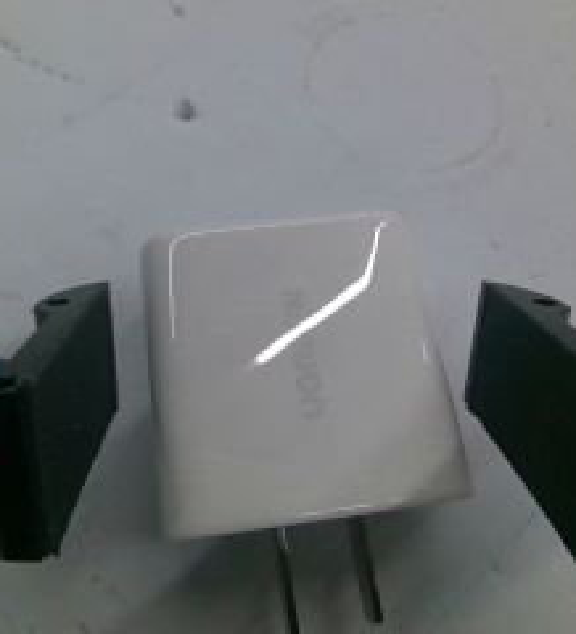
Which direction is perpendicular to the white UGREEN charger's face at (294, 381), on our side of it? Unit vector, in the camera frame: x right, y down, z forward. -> x=0.05, y=-0.35, z=-0.94
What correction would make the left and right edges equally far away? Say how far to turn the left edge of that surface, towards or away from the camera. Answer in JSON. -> {"turn": "away", "degrees": 4}
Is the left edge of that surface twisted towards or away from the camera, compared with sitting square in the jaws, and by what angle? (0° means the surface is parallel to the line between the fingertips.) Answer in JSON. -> {"direction": "away", "degrees": 1}
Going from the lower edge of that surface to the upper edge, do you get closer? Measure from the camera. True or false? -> false
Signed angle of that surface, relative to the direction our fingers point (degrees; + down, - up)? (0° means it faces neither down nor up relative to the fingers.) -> -38
